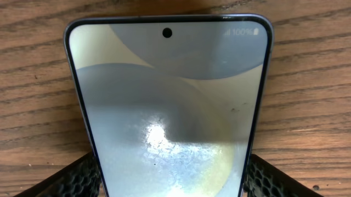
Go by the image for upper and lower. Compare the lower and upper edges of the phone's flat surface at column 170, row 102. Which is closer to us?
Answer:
Upper.
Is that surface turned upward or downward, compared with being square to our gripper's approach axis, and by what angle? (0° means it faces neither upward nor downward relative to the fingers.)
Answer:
Up by 2°.
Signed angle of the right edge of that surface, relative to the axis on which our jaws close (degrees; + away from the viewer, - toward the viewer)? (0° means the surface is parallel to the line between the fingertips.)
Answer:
1
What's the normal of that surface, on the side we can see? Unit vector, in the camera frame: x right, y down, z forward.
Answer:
(0.01, 0.41, -0.91)
